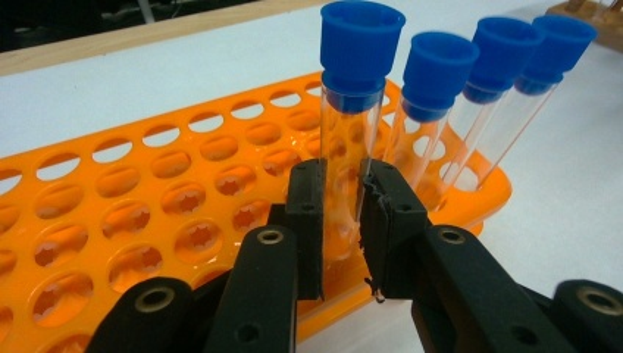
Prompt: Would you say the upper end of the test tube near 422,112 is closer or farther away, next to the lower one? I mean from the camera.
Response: closer

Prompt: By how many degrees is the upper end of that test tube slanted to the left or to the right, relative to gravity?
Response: 0 degrees

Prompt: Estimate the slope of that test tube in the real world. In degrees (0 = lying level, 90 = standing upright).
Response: 85 degrees

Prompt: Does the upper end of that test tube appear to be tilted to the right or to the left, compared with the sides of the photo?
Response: right

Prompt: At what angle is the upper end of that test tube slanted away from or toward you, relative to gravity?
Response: 5 degrees toward

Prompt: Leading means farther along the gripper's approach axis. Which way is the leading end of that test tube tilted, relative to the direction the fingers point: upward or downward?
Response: down

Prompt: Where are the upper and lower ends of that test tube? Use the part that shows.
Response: 449,33 and 397,182

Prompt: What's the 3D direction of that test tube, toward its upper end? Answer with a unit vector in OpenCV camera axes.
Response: [-0.01, -0.60, -0.80]

